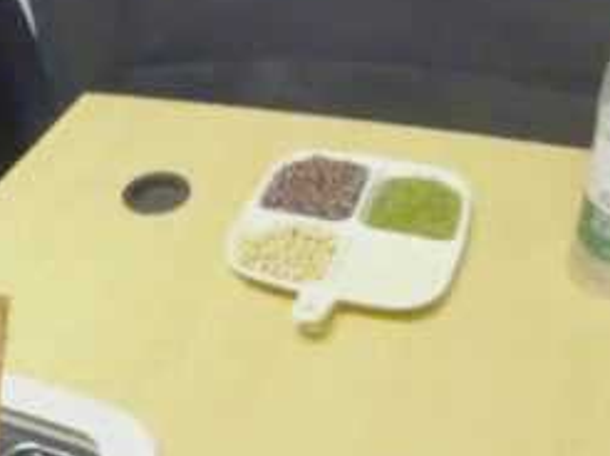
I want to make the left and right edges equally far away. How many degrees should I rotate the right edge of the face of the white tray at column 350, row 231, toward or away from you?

turn it 4 degrees toward me

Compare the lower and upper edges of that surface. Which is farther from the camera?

upper

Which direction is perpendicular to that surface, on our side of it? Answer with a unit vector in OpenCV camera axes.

(0.01, -0.74, -0.67)

